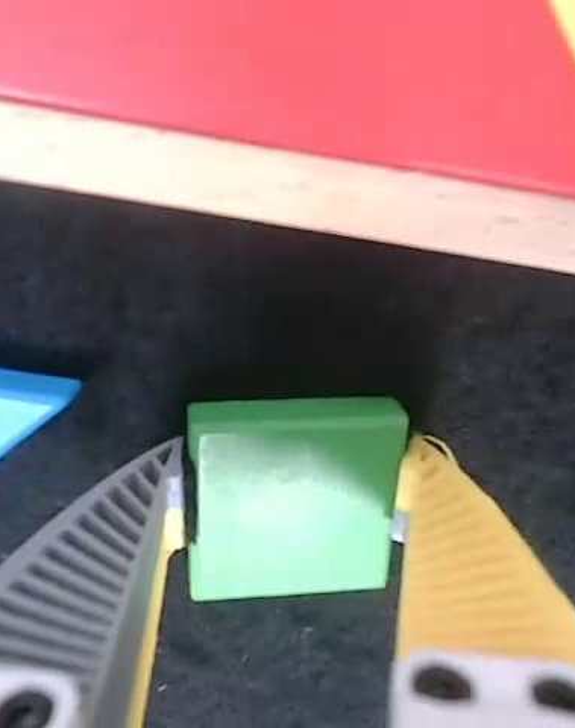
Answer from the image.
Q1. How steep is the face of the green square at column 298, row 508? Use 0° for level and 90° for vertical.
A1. 5 deg

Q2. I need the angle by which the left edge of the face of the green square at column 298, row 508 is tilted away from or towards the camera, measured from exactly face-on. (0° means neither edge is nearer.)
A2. 6 deg towards the camera

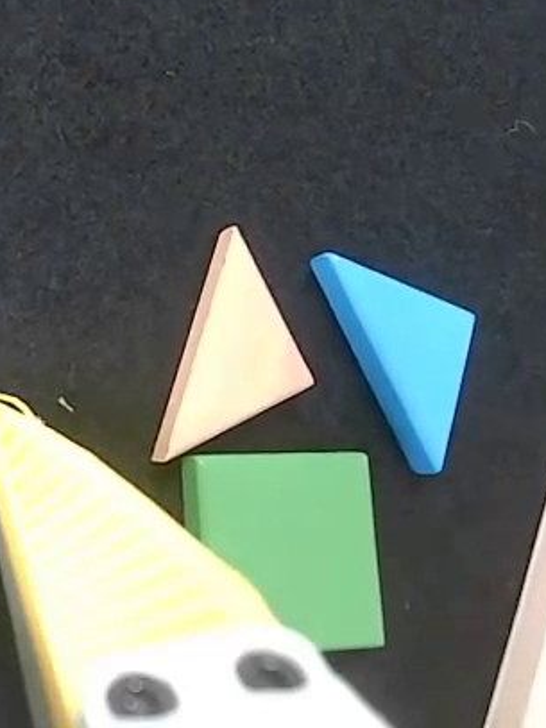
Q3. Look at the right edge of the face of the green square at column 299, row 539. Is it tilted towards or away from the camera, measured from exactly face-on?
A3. away from the camera

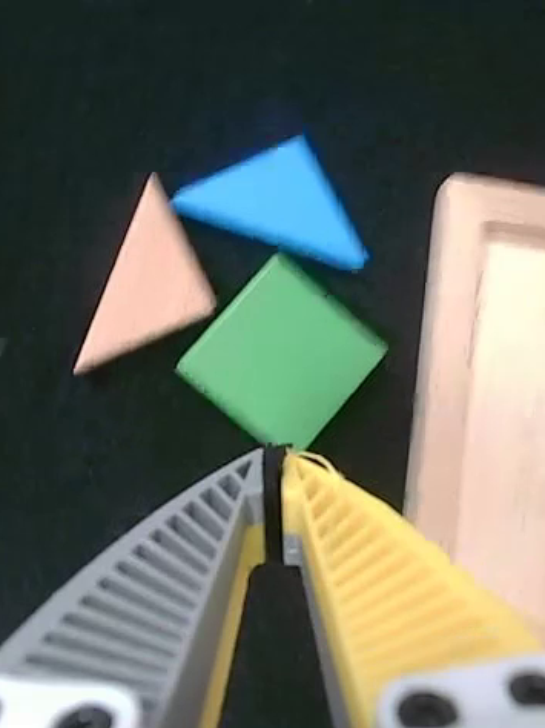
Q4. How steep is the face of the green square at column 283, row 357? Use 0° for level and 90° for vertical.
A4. 2 deg

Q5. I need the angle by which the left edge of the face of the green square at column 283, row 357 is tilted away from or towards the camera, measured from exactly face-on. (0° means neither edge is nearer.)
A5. 6 deg towards the camera

